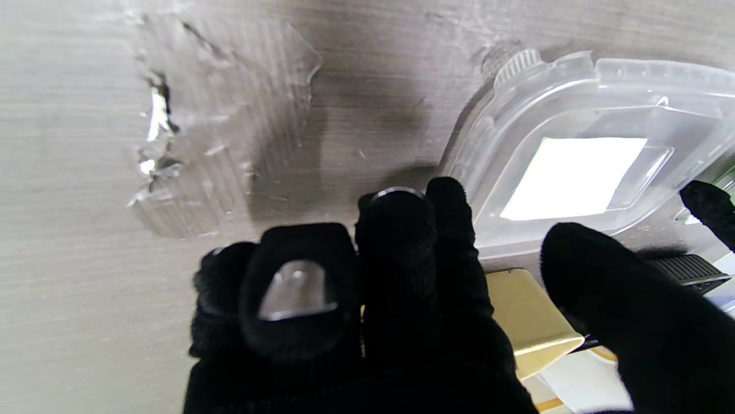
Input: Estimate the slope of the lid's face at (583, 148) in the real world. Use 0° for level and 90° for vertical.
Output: 1 deg.
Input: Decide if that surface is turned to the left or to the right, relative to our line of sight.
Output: Right.
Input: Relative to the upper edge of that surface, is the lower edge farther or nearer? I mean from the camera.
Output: Farther.
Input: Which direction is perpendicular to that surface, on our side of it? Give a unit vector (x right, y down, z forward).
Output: x=0.25, y=0.71, z=-0.66
